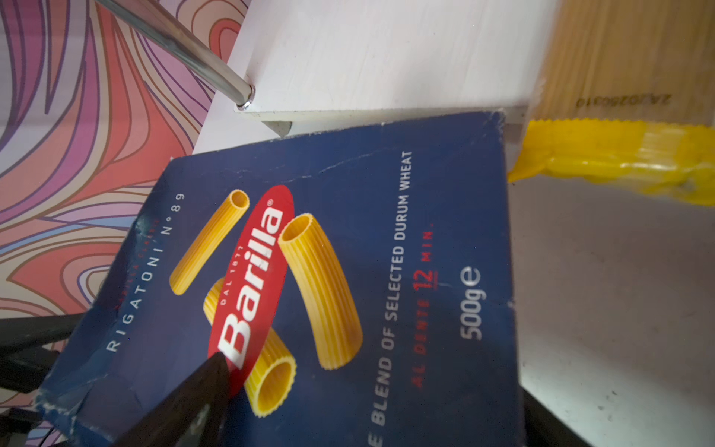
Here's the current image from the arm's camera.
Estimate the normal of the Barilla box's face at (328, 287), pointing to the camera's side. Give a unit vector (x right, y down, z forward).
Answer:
[-0.38, -0.41, -0.83]
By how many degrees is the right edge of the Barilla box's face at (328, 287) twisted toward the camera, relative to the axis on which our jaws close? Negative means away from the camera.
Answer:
25
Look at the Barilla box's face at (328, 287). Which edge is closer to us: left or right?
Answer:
the right edge
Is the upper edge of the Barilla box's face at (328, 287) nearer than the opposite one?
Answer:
no
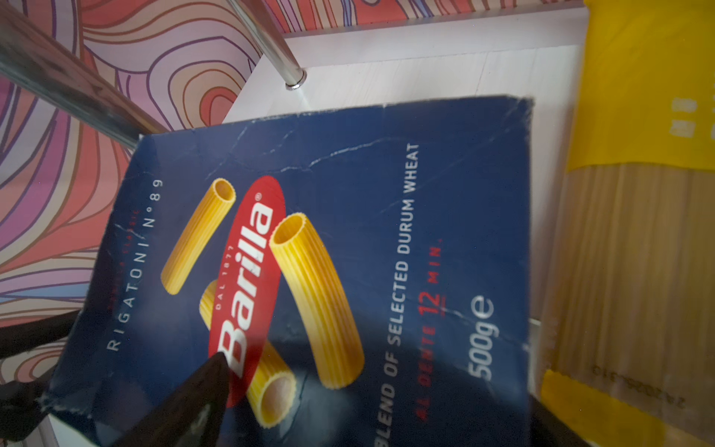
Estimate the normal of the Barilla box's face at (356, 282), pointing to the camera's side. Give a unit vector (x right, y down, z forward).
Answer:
[-0.37, -0.29, -0.88]
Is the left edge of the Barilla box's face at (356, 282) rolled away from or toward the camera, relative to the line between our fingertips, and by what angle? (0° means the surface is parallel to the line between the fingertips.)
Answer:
25 degrees away from the camera
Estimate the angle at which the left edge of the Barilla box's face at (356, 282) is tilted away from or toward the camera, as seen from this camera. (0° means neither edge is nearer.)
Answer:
22 degrees away from the camera
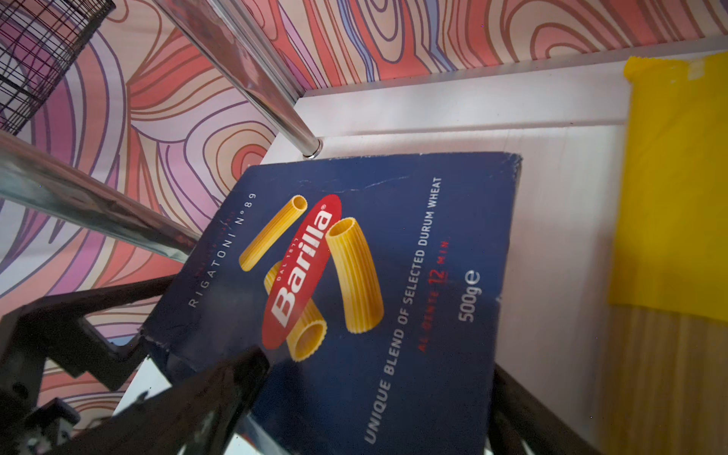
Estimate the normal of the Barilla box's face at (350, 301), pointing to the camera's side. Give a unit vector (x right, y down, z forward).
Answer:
[-0.39, -0.53, -0.75]
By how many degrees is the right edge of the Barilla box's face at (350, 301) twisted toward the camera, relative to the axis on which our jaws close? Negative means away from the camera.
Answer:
26
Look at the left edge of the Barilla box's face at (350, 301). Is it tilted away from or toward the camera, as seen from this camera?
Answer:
away from the camera
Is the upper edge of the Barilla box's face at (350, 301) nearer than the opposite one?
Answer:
no
